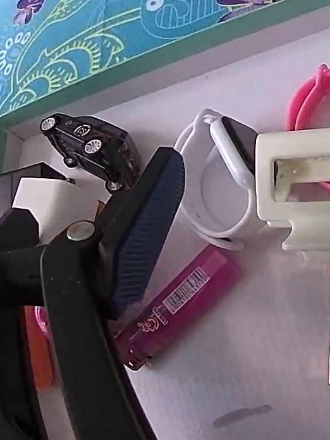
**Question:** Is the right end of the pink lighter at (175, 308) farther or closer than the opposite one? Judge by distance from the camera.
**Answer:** closer

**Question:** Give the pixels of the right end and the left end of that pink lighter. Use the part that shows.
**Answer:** (231, 254) and (118, 358)

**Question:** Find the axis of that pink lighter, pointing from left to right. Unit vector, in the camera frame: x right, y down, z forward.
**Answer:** x=0.69, y=-0.70, z=-0.20

